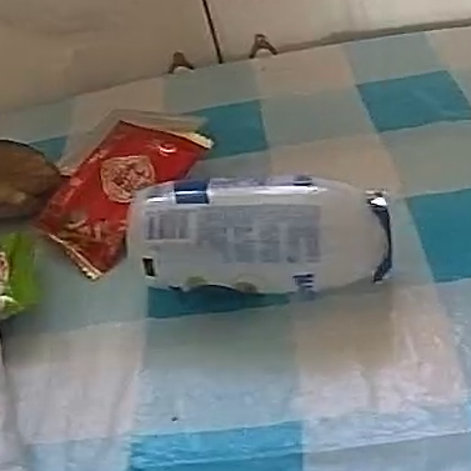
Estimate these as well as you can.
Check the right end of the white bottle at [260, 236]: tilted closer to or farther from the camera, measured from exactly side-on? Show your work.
Ends: right [391, 235]; left [128, 238]
Axis, left to right (right, down, forward): x=0.98, y=-0.02, z=-0.19
Result: Closer to the camera.
